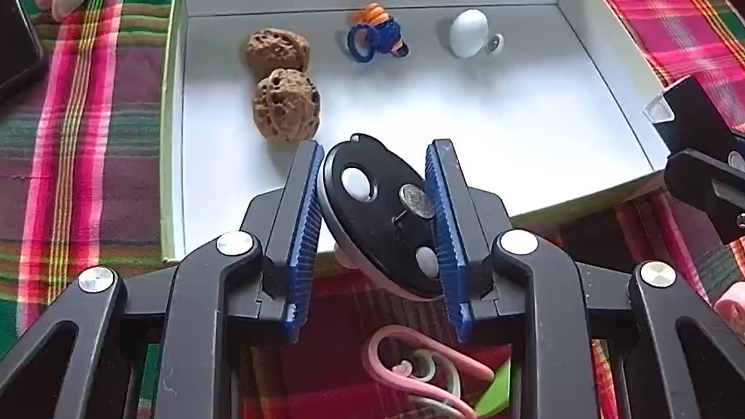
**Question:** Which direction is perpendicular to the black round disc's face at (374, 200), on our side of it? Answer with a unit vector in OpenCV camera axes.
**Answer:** x=0.48, y=-0.51, z=-0.71

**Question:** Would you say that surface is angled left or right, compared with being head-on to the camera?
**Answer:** Right

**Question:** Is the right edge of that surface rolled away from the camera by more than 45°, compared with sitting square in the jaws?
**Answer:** No

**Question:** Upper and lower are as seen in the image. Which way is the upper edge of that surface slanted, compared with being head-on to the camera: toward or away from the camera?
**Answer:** Away from the camera

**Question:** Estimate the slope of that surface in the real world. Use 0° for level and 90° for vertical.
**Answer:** 23°

